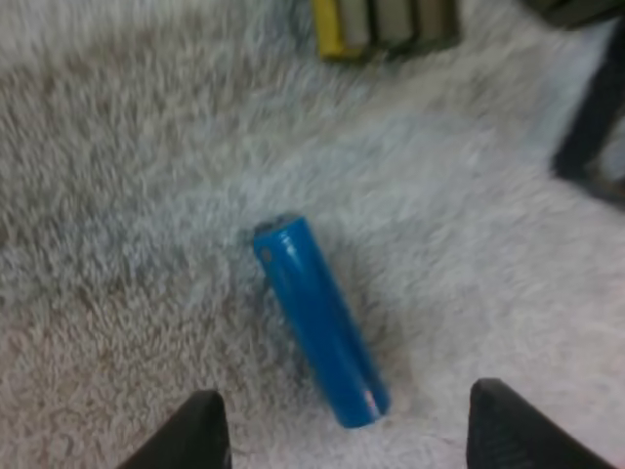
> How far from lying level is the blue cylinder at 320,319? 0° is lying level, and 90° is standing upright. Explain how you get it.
Ends: upper 272,220; lower 370,423
Axis, lower to upper (right, down, forward): x=-0.41, y=-0.89, z=-0.19
Up: x=0.15, y=0.09, z=-0.98
Result: 3 degrees
